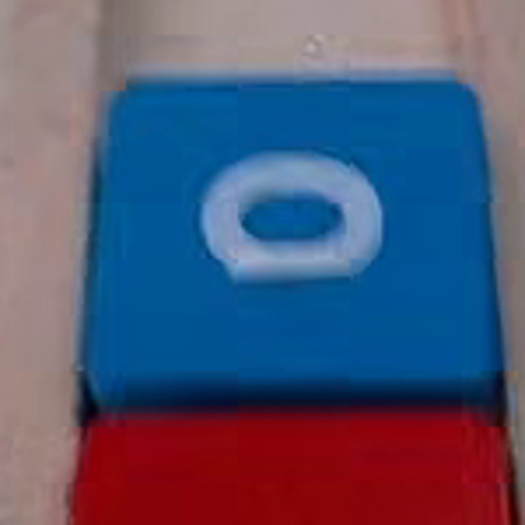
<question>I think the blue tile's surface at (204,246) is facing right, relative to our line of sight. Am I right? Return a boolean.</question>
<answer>false</answer>
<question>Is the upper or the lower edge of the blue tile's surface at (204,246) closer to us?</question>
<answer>the lower edge</answer>
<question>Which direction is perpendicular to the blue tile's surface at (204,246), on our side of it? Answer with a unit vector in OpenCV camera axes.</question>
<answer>(-0.16, -0.63, -0.76)</answer>
